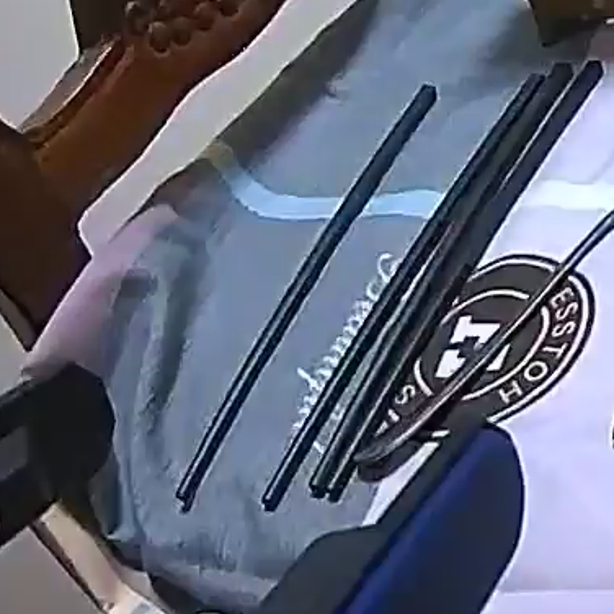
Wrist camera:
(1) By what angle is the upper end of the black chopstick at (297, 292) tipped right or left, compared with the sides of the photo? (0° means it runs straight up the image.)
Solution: right by 31°
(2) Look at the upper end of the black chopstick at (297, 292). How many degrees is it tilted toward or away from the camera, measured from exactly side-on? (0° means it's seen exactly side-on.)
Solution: away from the camera by 37°
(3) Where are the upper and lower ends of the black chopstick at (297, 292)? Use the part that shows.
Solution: (433, 87) and (178, 506)
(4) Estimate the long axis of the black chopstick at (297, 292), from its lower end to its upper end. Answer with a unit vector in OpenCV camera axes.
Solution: x=0.45, y=-0.69, z=0.56
